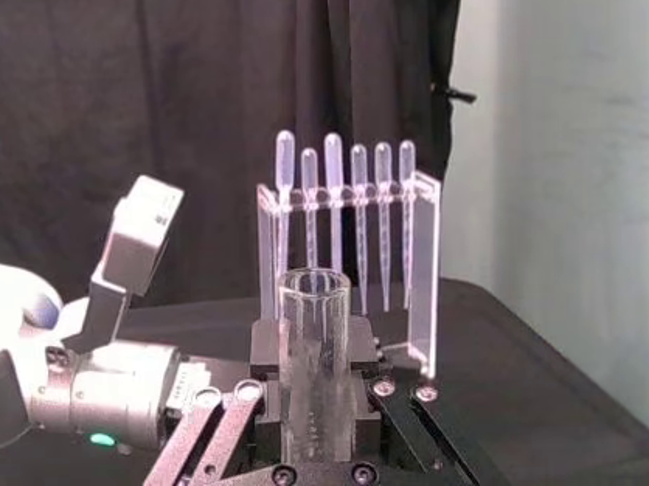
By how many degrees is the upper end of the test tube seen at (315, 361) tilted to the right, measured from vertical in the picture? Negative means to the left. 0
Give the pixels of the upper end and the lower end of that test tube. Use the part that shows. (315, 269) and (316, 464)
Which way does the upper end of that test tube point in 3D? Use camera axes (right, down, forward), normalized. (0.00, -1.00, -0.05)
